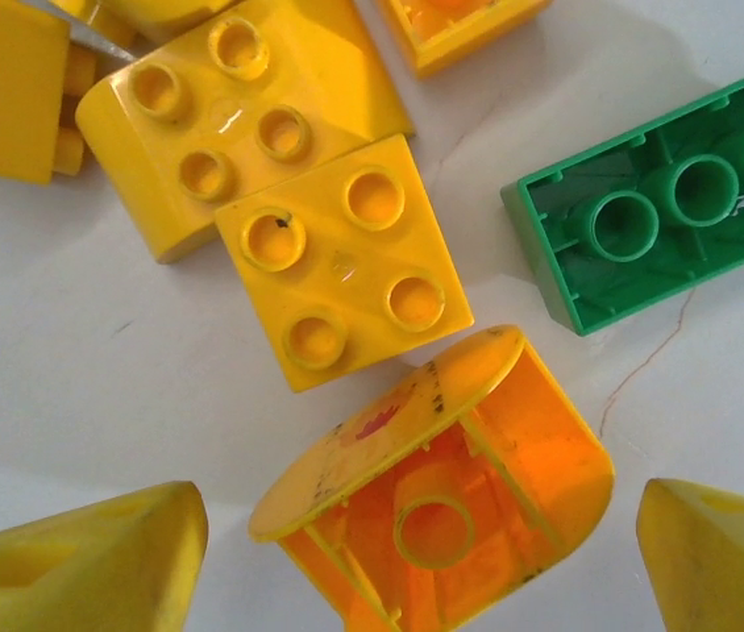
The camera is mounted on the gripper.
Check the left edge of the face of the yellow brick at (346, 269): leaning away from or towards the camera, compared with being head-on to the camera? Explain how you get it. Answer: Normal (right, down, forward): x=-0.10, y=0.17, z=-0.98
Result: away from the camera
